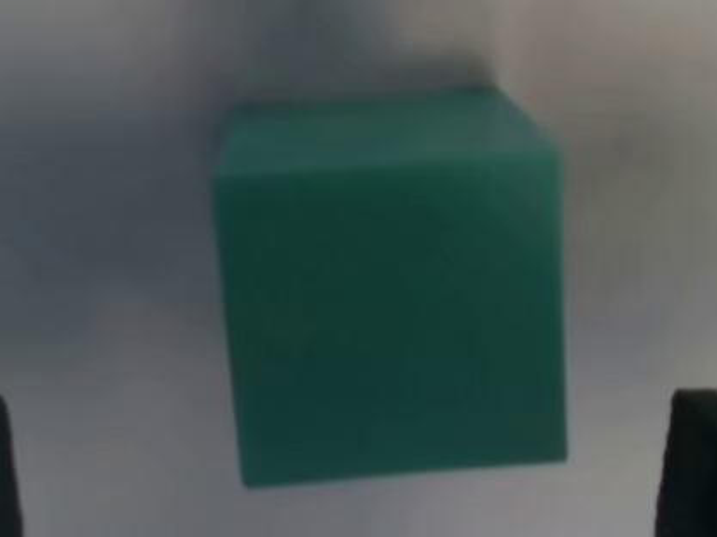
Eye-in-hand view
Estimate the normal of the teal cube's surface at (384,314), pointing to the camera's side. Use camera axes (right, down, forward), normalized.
(0.05, 0.33, -0.94)
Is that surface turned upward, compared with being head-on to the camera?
Nope.
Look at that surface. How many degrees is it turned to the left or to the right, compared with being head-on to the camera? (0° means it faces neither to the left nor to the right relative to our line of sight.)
To the right by 5 degrees.
